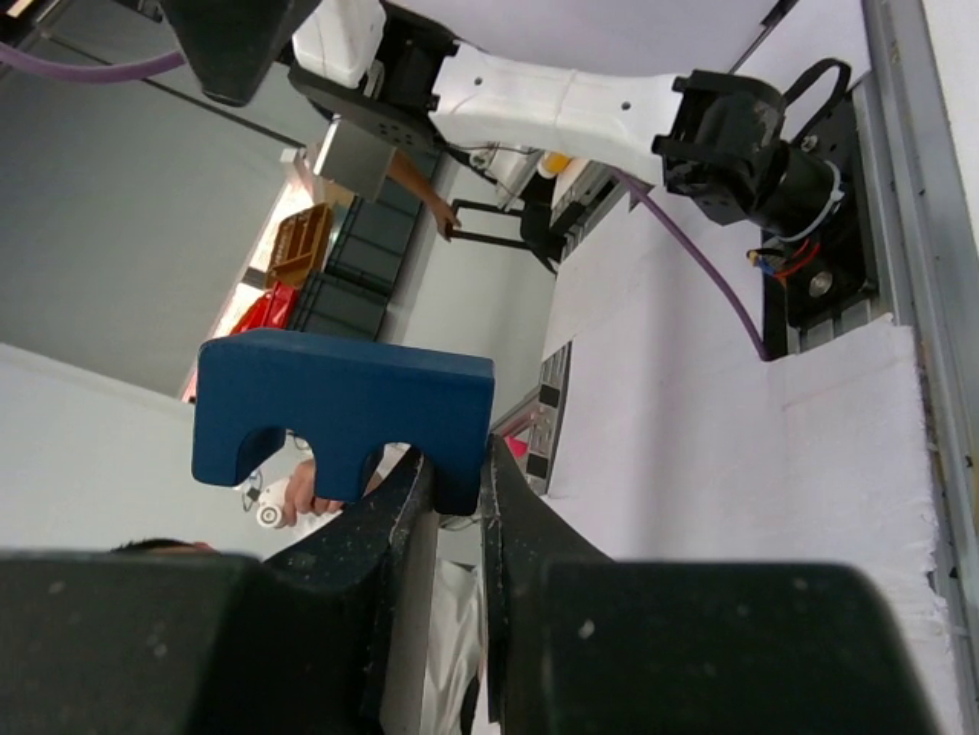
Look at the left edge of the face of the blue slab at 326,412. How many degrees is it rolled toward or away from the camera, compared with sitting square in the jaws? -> toward the camera by 1°
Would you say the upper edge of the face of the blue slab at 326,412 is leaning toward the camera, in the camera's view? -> yes
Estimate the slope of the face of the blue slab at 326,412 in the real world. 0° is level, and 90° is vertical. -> 81°
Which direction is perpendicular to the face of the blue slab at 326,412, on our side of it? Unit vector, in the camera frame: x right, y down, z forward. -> [0.01, 0.22, -0.97]
